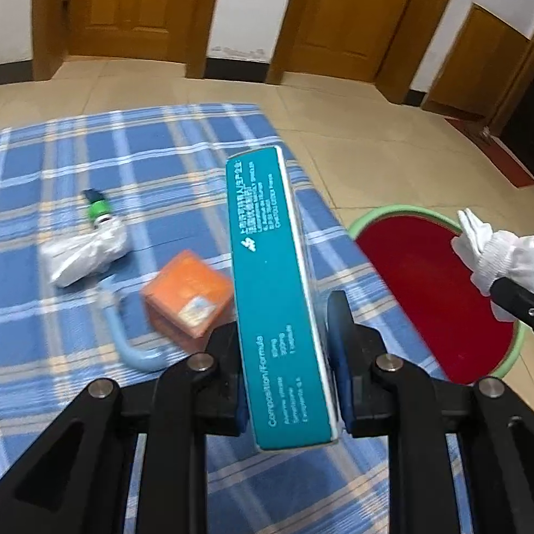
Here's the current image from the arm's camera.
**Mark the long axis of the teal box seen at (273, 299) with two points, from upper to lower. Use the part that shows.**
(253, 148) and (299, 448)

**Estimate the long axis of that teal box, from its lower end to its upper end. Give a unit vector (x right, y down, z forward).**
[-0.12, -0.89, 0.44]

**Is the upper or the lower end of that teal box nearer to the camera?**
lower

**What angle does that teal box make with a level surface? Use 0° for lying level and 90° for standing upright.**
7 degrees

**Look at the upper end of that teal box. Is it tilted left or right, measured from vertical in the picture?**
left

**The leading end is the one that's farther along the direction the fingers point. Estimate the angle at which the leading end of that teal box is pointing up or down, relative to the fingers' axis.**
40 degrees up

